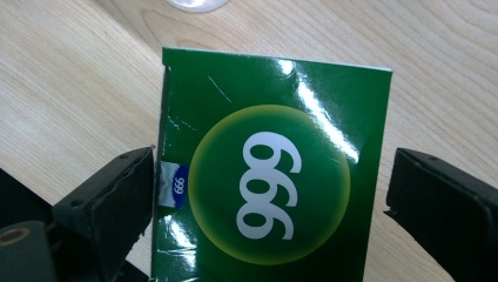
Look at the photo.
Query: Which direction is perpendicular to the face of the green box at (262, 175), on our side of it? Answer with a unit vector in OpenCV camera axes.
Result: x=-0.01, y=0.08, z=-1.00
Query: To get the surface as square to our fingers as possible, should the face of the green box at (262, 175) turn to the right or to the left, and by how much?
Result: Turn it 1 degree to the right.
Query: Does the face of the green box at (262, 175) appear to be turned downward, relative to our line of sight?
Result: Yes.
